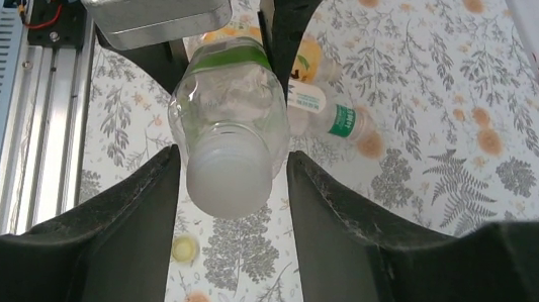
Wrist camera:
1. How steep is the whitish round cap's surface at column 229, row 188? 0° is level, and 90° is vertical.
47°
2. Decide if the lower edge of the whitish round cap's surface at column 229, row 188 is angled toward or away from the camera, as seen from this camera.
away
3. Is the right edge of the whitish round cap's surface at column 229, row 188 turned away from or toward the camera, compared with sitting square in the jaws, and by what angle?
1° away
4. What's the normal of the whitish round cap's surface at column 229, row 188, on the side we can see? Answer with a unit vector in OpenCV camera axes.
x=0.09, y=0.47, z=-0.88
